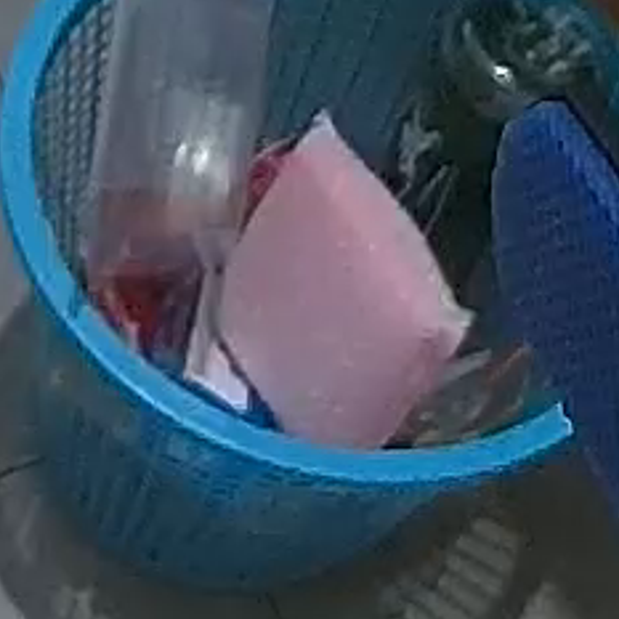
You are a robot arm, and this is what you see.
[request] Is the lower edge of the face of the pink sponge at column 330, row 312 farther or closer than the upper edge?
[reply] farther
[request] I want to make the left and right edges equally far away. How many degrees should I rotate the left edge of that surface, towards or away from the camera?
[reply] turn it 52° towards the camera
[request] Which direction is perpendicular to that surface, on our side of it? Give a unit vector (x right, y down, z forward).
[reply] [-0.79, 0.15, -0.60]
